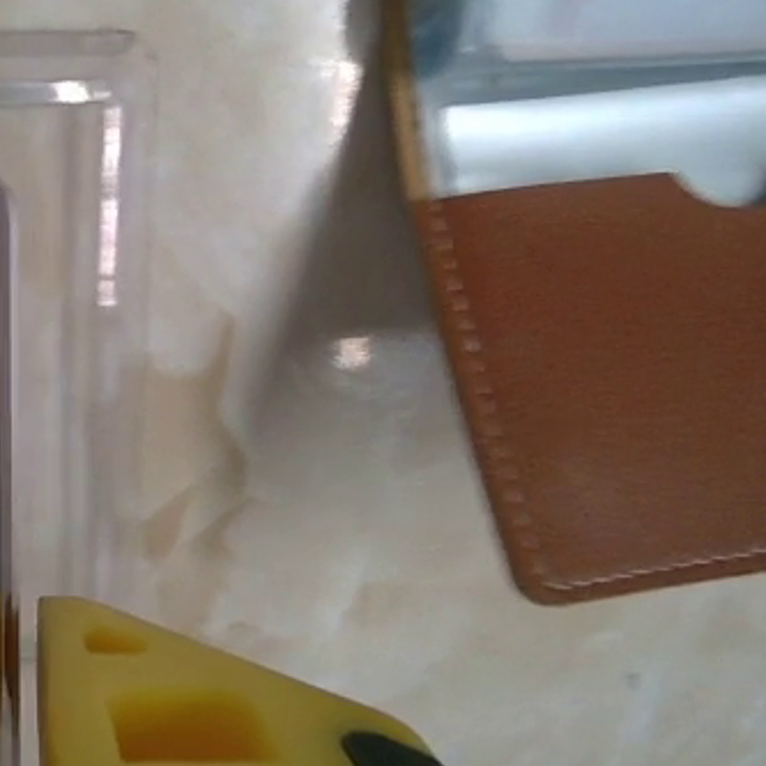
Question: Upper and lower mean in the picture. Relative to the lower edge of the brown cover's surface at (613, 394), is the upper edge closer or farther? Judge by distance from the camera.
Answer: Farther

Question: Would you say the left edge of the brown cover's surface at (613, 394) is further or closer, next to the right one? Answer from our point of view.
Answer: Closer

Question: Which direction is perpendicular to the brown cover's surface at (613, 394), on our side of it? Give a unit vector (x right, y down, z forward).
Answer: (0.41, -0.23, -0.88)

